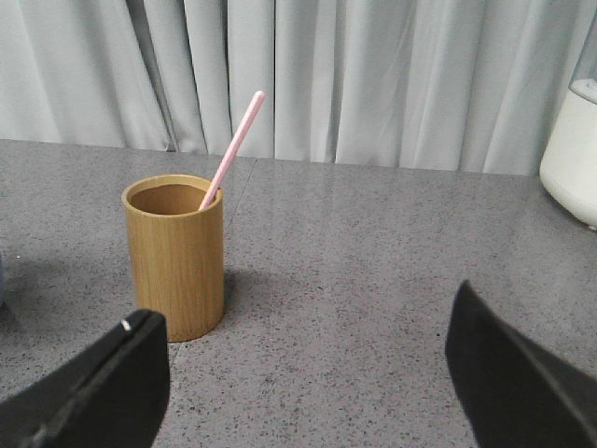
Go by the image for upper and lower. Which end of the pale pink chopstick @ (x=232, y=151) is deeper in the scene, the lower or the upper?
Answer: The lower end.
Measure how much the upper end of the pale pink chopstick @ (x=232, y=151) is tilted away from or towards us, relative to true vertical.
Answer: 5 degrees towards us.
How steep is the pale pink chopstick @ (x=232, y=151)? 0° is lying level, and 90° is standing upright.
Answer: 64 degrees.
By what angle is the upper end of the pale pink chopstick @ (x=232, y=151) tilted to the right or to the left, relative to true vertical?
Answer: 26 degrees to the right.
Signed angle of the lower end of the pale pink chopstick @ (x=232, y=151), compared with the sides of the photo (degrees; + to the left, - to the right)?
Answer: 27
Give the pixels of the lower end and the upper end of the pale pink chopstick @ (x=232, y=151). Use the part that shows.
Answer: (x=201, y=210) and (x=262, y=91)
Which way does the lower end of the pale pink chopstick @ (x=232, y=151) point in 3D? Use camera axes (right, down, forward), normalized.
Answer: (-0.48, 0.75, 0.46)
